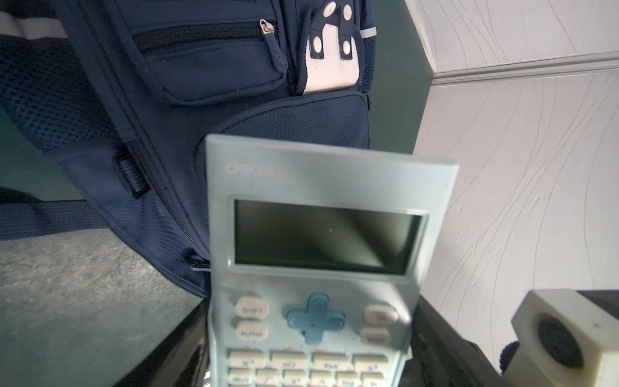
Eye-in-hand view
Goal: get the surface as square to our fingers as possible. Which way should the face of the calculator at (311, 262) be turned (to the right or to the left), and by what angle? Turn it to the left by 1°.
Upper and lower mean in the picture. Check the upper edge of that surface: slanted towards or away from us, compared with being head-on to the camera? Towards us.
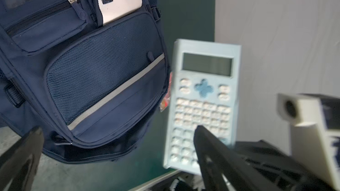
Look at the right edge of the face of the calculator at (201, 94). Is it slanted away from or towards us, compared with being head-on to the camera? Away from us.
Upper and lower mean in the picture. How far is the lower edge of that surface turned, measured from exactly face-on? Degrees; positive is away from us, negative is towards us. 5
